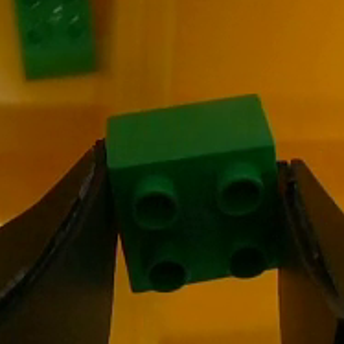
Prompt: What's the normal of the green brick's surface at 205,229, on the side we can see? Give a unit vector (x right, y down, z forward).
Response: x=0.04, y=0.56, z=-0.83

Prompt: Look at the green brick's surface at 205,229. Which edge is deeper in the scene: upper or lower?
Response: Lower

